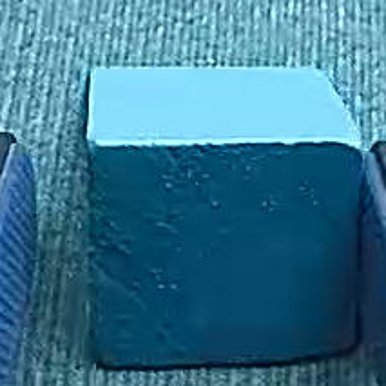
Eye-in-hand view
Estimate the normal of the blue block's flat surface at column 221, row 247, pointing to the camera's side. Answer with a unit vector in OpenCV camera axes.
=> x=0.08, y=0.47, z=-0.88
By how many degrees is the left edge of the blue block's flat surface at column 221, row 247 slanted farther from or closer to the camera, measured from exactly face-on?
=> 7° closer.
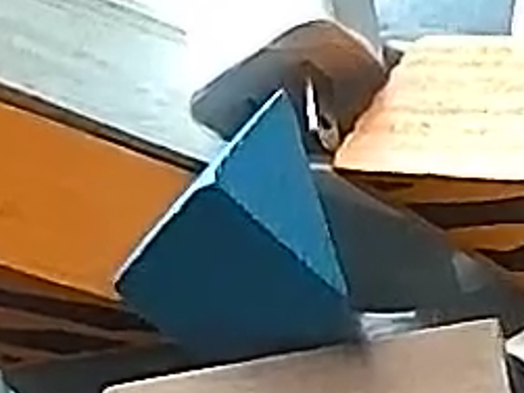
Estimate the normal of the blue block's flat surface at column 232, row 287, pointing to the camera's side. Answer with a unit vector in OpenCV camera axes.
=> x=-0.37, y=0.47, z=-0.80
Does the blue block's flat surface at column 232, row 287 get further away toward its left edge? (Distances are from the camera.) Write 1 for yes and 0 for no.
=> 1
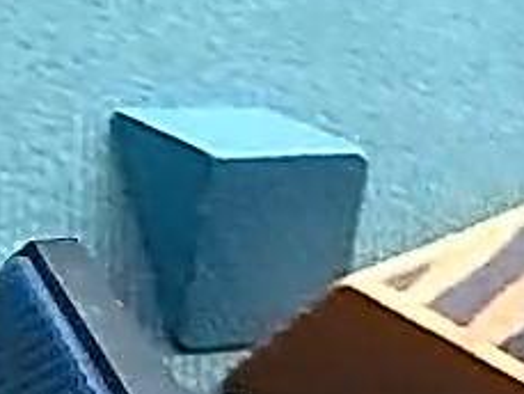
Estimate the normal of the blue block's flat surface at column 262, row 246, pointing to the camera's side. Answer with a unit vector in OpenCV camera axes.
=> x=0.58, y=0.26, z=-0.77
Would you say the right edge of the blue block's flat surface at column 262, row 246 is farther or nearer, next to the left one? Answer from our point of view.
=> Farther.
